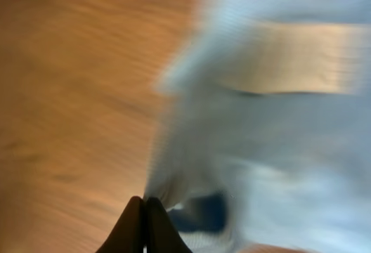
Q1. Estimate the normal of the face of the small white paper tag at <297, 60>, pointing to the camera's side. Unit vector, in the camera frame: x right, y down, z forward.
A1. [-0.23, 0.07, -0.97]

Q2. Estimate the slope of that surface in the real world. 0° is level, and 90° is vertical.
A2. 5°

